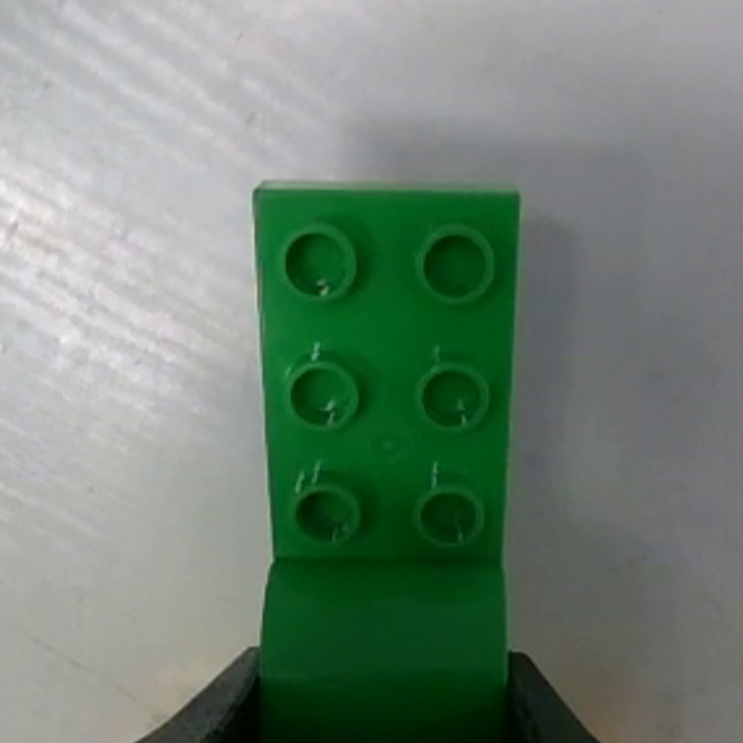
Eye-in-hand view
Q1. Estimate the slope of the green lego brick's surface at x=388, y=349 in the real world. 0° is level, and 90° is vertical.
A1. 3°.

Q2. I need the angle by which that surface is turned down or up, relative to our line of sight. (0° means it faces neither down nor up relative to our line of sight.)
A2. Down by 14°.

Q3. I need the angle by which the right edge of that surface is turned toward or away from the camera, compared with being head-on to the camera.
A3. Toward the camera by 1°.

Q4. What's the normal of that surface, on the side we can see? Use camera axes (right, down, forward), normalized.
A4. (-0.02, 0.26, -0.97)

